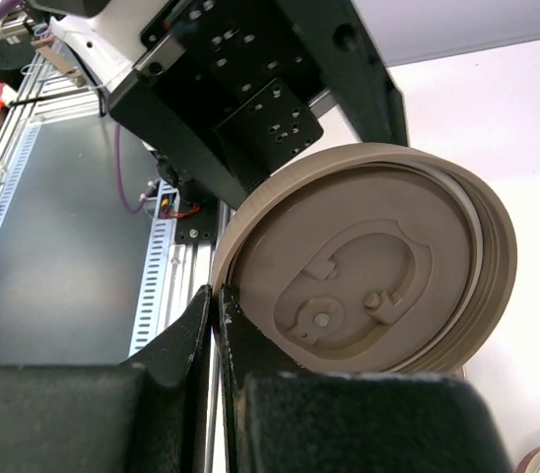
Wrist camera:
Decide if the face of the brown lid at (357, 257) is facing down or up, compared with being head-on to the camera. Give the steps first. Normal (right, down, forward): (0.24, 0.47, -0.85)
Result: Down.
